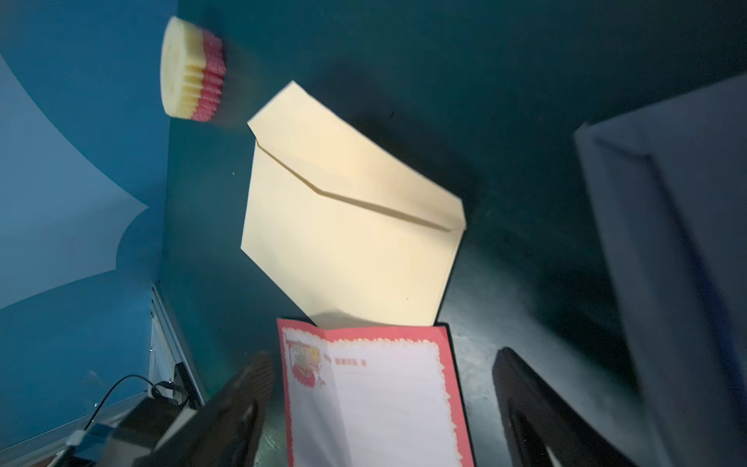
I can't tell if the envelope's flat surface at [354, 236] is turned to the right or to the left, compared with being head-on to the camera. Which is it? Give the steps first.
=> Normal (right, down, forward): x=-0.63, y=0.08, z=-0.77
Result: Left
